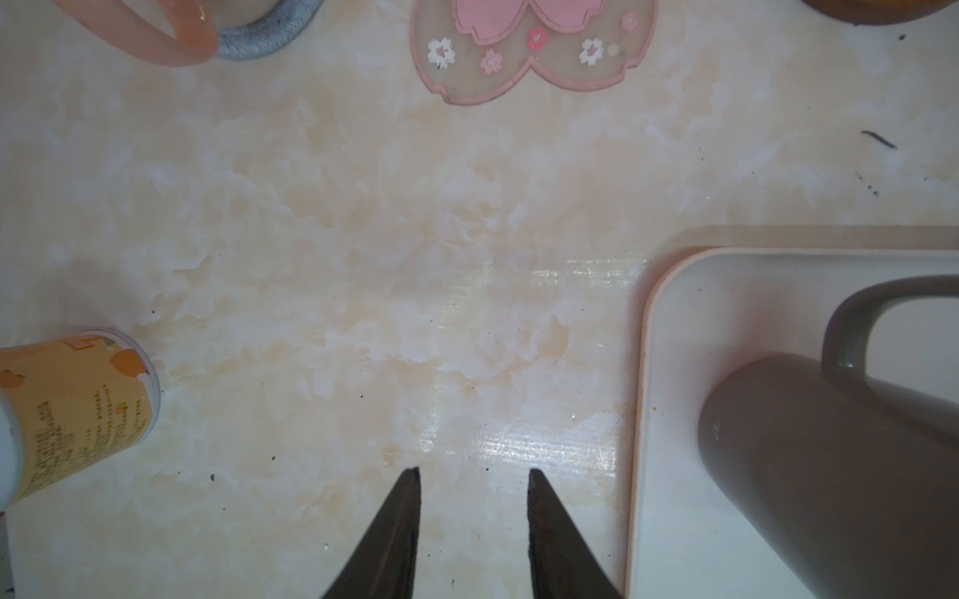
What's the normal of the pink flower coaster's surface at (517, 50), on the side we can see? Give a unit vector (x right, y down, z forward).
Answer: (-0.10, 0.13, -0.99)
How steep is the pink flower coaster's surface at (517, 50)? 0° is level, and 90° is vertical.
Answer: 1 deg
